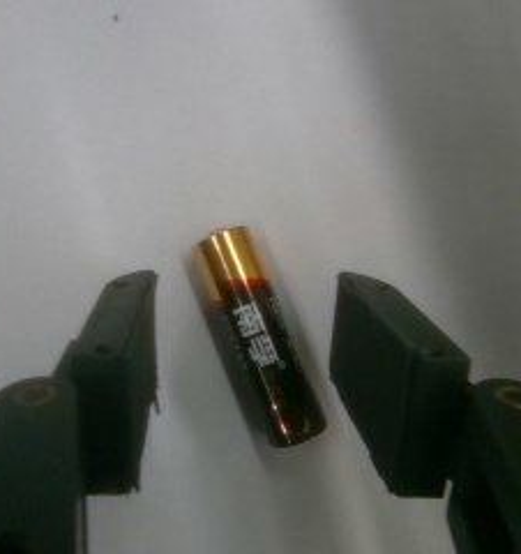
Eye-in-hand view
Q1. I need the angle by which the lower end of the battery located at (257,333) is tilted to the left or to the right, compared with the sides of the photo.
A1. 22° right

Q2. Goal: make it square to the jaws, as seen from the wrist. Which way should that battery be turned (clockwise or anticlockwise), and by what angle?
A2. turn it 24° clockwise

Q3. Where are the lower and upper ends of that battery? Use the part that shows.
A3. (302,441) and (215,230)

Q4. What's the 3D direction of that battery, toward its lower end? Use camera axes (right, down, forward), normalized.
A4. (0.38, 0.91, -0.15)

